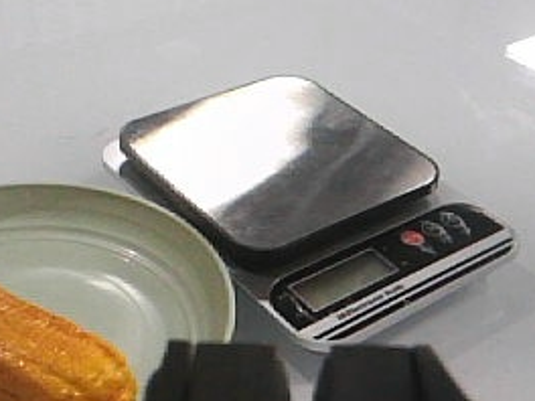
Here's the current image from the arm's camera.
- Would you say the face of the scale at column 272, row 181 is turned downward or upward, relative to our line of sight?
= Up.
